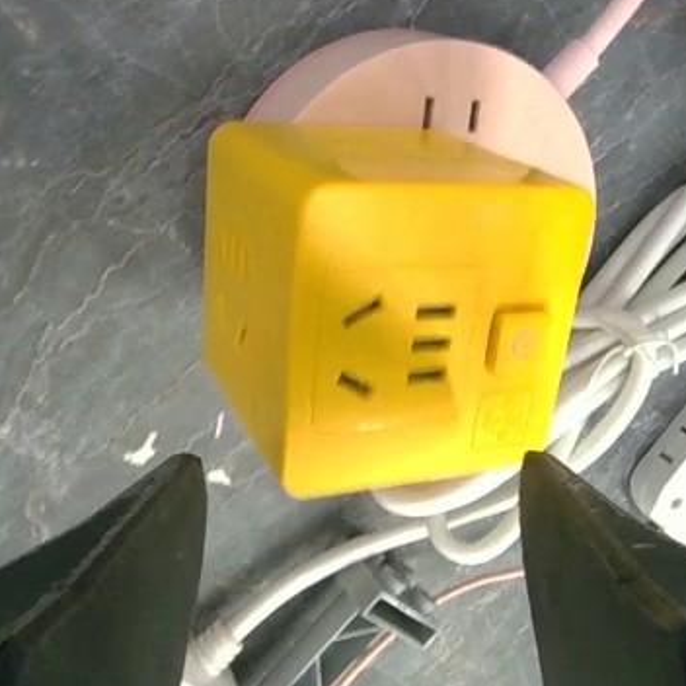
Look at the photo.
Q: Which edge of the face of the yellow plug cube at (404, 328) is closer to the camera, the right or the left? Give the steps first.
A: Normal (right, down, forward): [0.36, 0.37, -0.86]
Result: left
